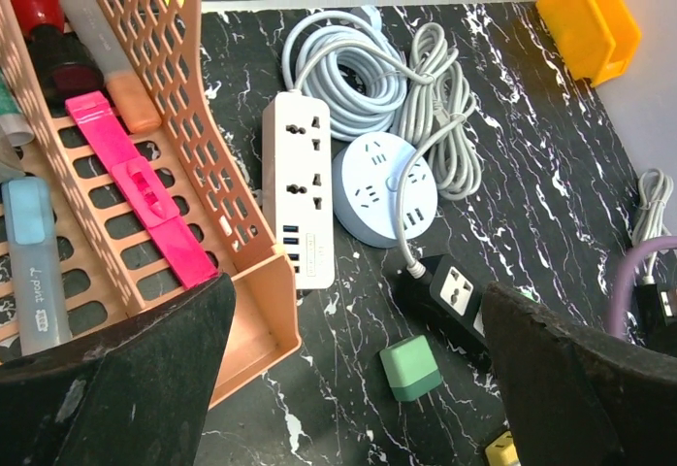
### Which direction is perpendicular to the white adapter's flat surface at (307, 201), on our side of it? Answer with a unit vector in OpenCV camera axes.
(0.46, -0.14, -0.87)

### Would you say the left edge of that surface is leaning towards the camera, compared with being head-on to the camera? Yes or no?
Yes.

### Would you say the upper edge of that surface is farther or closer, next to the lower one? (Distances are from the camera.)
Farther.

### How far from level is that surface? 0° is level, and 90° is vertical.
7°.

